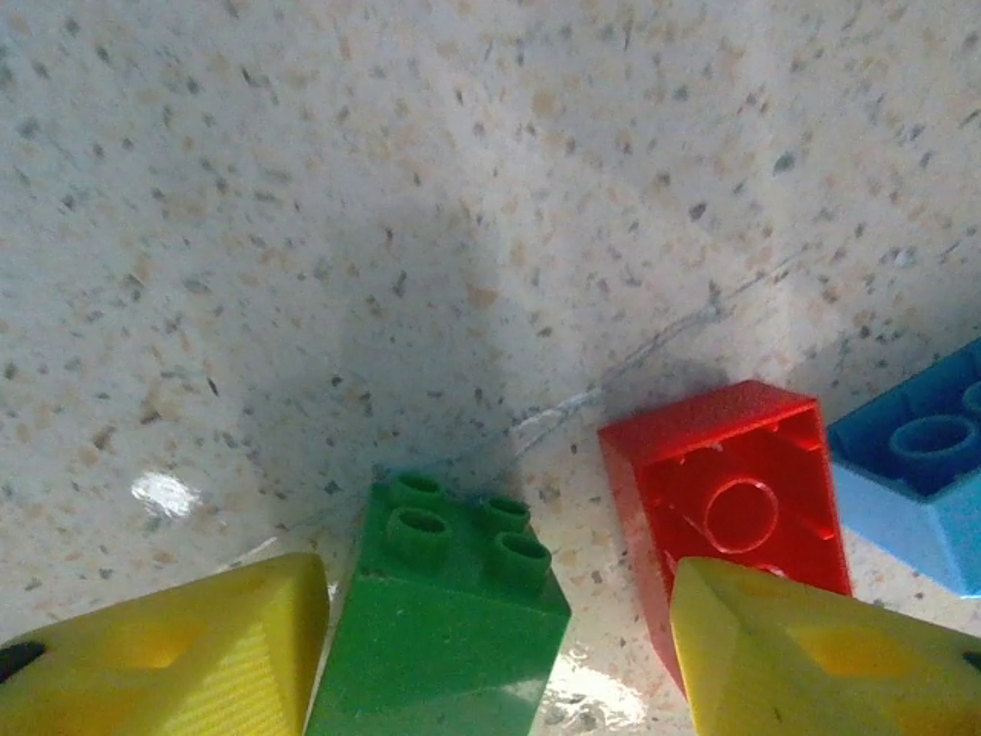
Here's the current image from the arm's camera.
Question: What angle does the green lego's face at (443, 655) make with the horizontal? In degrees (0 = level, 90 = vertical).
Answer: 5 deg.

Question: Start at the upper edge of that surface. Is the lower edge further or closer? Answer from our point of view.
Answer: Further.

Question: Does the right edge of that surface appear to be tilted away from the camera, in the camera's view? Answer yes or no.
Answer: Yes.

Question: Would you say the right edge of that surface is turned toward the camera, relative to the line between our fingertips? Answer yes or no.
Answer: No.

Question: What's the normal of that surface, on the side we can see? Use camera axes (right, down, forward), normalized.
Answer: x=0.21, y=0.20, z=-0.96

